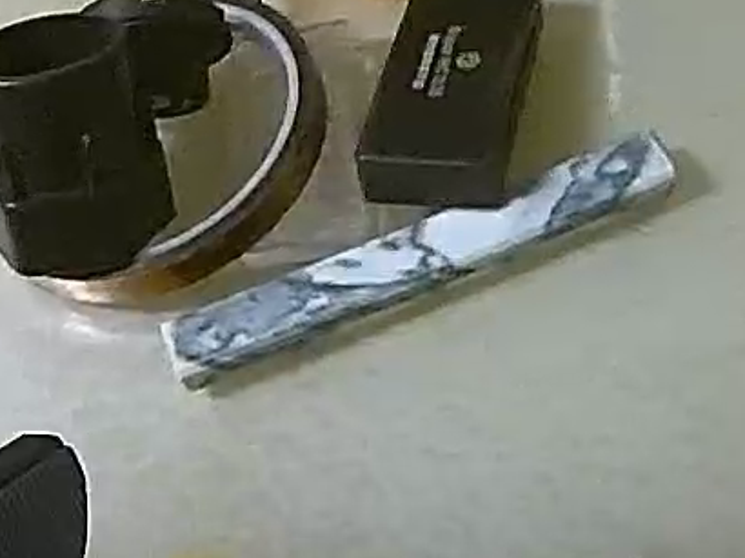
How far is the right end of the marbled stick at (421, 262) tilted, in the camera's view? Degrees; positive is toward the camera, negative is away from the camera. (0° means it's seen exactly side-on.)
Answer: -4
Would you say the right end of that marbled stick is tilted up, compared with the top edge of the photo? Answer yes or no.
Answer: Yes.
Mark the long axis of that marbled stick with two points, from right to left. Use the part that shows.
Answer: (674, 162) and (168, 359)
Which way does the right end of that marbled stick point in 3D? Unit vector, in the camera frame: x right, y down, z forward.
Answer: (0.93, -0.36, 0.03)
